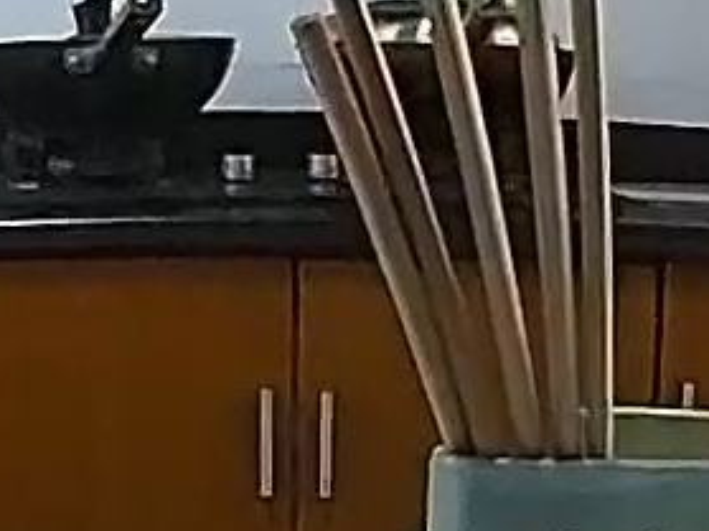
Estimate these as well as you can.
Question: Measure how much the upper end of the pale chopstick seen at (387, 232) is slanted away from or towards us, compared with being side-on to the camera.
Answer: 23 degrees towards us

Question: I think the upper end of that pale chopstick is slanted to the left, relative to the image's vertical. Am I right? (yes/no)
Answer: yes

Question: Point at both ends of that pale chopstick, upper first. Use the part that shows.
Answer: (307, 14) and (462, 453)

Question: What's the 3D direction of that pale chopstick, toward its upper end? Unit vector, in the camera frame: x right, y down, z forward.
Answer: [-0.30, -0.86, -0.40]

